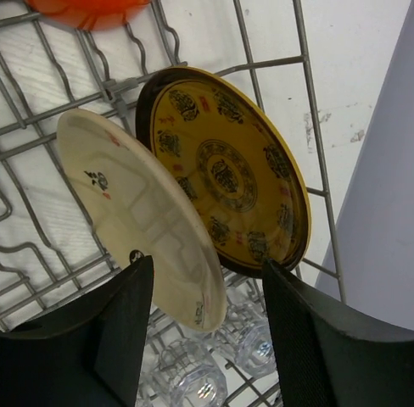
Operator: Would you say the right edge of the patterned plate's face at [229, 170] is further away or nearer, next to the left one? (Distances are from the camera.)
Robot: Nearer.
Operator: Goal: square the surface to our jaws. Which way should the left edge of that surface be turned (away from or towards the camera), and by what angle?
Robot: Turn it 44° towards the camera.
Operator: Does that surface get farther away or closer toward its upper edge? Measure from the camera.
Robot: Closer.
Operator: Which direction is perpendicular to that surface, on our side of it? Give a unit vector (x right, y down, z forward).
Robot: [-0.70, 0.50, -0.51]
